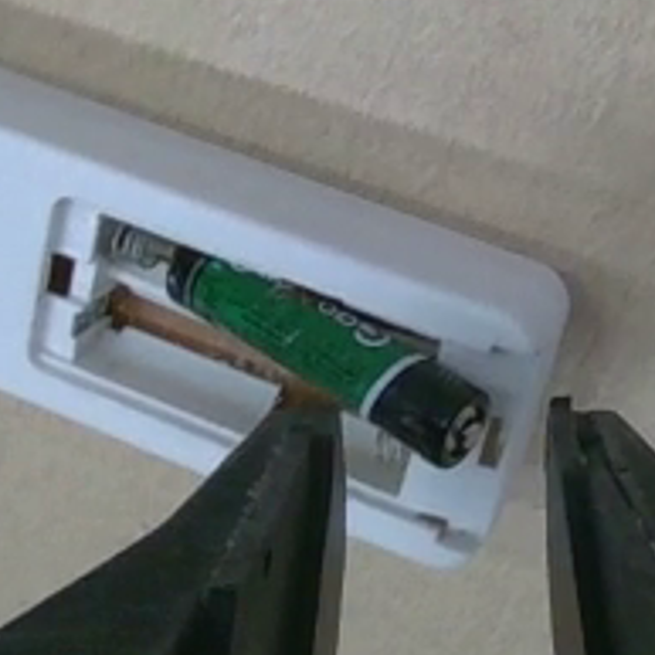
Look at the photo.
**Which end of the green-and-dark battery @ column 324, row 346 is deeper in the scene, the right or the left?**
Left.

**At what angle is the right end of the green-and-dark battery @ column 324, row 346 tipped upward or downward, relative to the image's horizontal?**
29 deg down.

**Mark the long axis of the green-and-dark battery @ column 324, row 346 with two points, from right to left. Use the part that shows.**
column 482, row 434 and column 166, row 258

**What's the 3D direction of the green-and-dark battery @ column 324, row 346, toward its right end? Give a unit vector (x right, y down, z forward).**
x=0.79, y=0.44, z=-0.43

